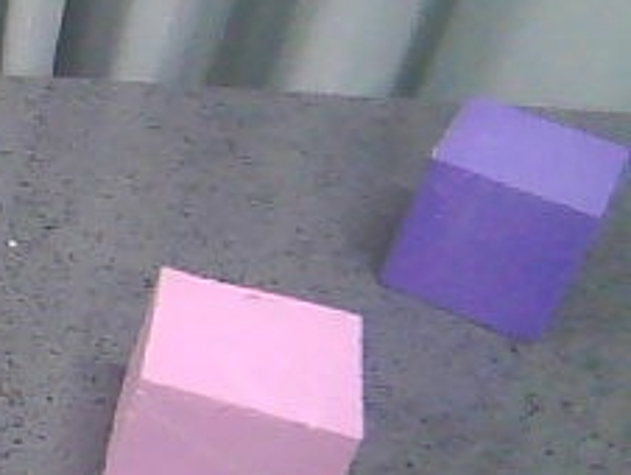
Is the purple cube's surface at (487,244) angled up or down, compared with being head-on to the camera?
Down.
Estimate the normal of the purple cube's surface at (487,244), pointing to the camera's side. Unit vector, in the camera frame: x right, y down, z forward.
[-0.31, 0.45, -0.84]
